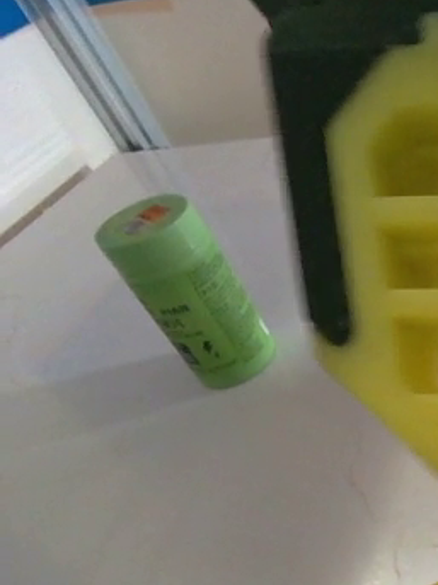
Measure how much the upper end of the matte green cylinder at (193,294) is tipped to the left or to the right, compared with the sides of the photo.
33 deg left
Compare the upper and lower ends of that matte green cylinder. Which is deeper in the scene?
Lower
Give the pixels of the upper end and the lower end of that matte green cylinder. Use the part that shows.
(135,202) and (248,379)
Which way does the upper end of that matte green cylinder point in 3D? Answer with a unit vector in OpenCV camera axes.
x=-0.42, y=-0.77, z=-0.47
